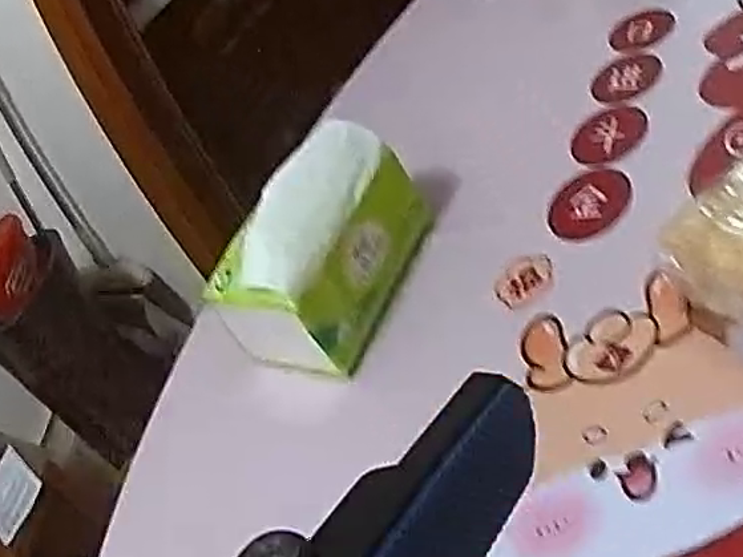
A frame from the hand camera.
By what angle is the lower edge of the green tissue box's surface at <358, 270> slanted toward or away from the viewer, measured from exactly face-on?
3° away from the viewer
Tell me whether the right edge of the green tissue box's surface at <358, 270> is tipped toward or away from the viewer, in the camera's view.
Away from the viewer
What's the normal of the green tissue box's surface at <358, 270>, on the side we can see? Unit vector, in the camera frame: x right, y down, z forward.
[0.75, 0.04, -0.66]
